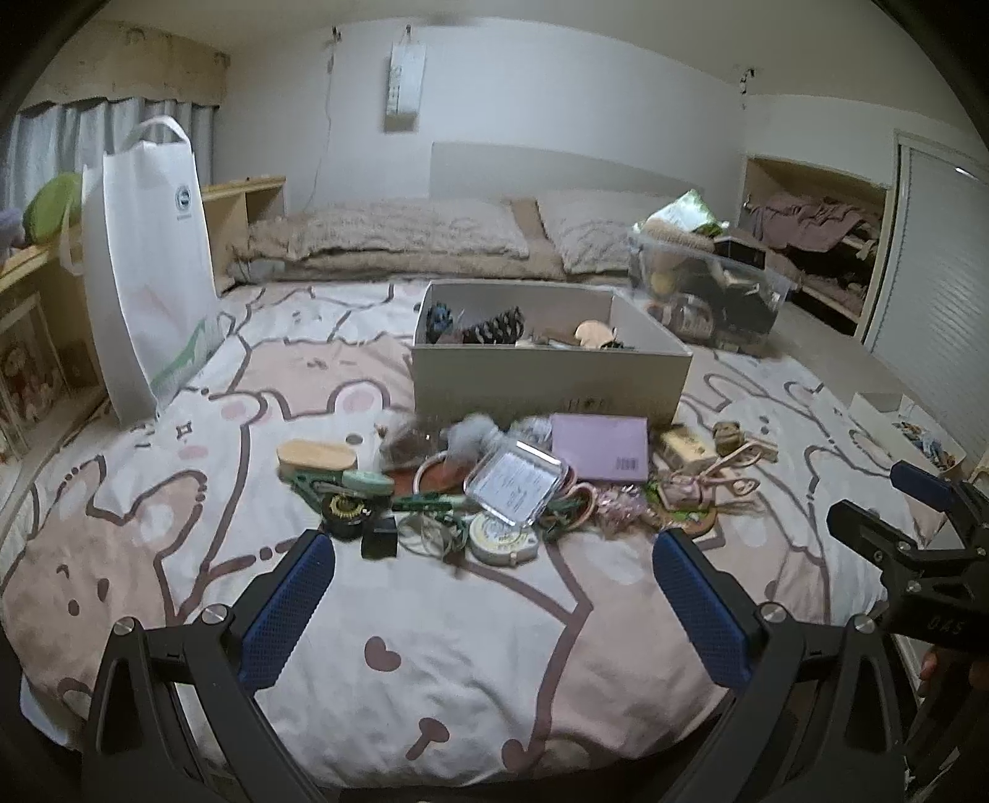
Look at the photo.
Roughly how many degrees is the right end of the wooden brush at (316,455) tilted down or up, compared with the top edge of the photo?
Down by 6°

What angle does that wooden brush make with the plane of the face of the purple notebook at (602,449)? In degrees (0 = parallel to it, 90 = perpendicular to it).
14°

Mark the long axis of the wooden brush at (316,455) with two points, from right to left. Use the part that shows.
(356,459) and (276,451)

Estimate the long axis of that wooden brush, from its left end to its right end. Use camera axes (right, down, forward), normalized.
(0.99, 0.08, 0.12)

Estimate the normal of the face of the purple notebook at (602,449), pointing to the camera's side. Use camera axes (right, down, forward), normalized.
(-0.11, -0.48, -0.87)

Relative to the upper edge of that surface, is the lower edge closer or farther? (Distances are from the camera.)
Closer

